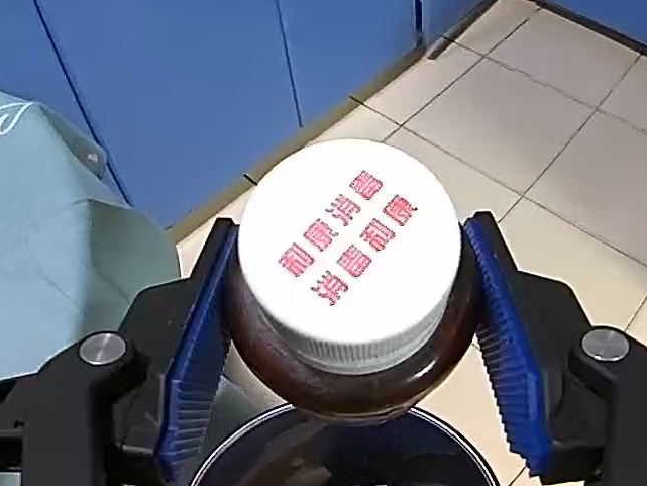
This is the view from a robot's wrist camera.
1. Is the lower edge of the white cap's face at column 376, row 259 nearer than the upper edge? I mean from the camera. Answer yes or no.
Yes
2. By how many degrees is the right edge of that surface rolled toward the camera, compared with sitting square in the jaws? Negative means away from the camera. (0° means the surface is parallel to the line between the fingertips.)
1
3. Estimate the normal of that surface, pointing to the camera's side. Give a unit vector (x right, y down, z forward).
(-0.07, -0.30, -0.95)
